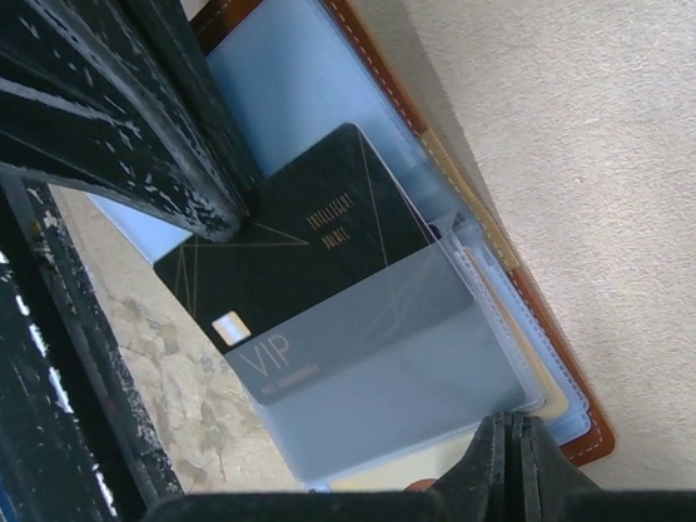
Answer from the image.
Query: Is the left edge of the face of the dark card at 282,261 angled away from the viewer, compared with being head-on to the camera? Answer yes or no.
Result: Yes
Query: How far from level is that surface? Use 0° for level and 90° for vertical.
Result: 14°
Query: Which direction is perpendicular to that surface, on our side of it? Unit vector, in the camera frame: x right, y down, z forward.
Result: (-0.45, 0.32, -0.83)
